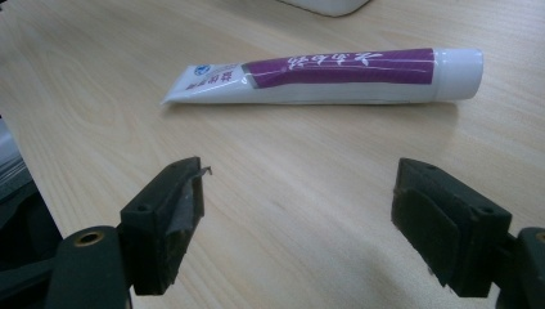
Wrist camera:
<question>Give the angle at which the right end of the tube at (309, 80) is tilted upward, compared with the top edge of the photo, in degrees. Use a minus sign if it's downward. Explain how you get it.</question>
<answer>Ends: right (481, 75); left (160, 86)
Result: 2</answer>
